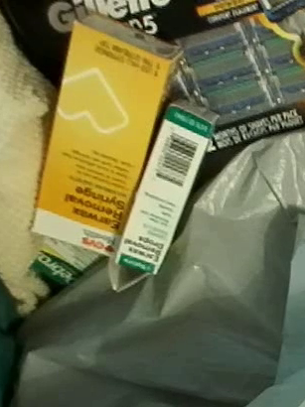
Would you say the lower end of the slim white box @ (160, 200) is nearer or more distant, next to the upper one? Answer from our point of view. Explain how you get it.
Ends: lower (126, 293); upper (195, 105)
Axis, upper to lower (right, down, forward): [-0.33, 0.90, 0.29]
Result: more distant
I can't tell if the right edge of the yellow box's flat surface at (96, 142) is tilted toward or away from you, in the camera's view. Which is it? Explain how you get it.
Normal (right, down, forward): [-0.19, 0.33, -0.93]
Result: toward
